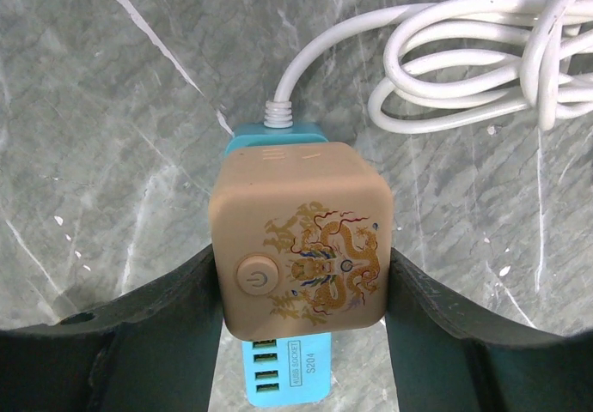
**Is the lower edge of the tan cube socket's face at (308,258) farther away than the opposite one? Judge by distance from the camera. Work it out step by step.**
Normal (right, down, forward): x=0.06, y=0.32, z=-0.95
Result: Yep.

